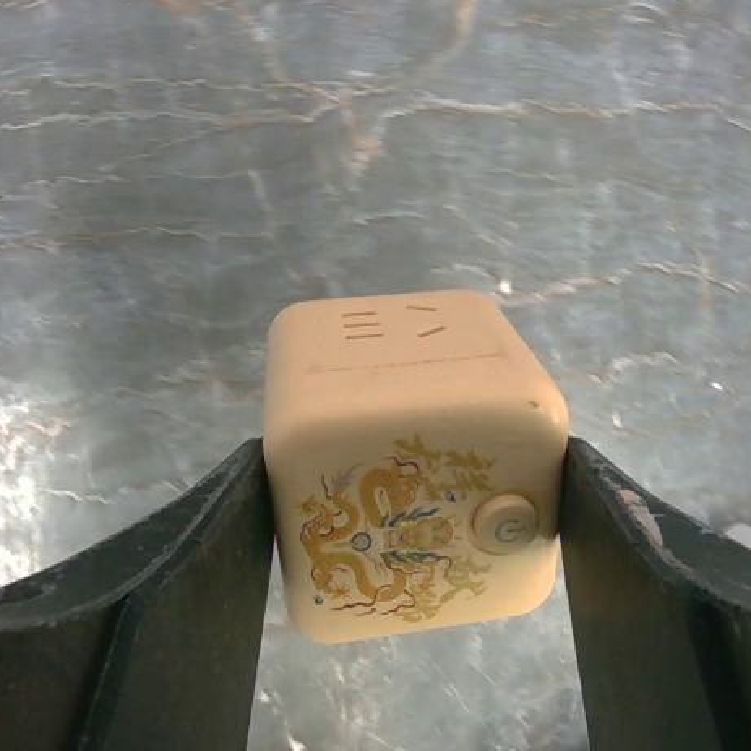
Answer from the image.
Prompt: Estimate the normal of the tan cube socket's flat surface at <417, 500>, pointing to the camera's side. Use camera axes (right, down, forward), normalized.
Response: (0.05, 0.39, -0.92)

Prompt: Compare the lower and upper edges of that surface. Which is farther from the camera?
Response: lower

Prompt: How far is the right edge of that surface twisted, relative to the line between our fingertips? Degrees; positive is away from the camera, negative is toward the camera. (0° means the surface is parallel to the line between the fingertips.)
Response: 6

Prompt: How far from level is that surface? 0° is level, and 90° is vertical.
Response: 24°

